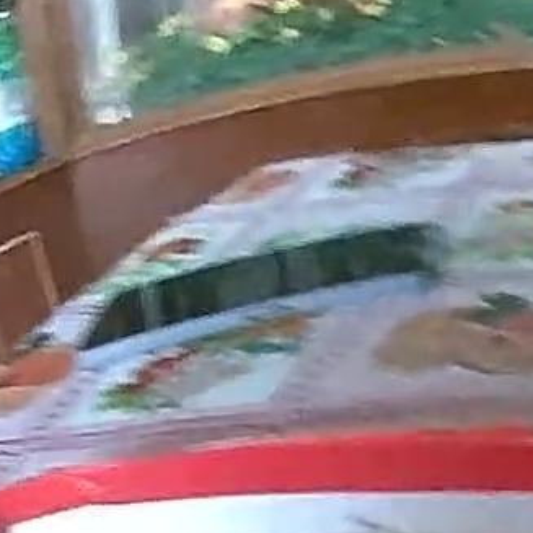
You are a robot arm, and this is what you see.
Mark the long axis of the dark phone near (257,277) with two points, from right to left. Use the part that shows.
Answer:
(443,241) and (76,330)
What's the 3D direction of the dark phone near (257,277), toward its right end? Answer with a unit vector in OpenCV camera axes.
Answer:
(0.98, -0.17, -0.14)
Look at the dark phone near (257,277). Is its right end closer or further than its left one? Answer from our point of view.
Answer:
Closer.
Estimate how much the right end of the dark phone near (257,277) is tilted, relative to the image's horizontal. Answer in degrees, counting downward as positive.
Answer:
-14
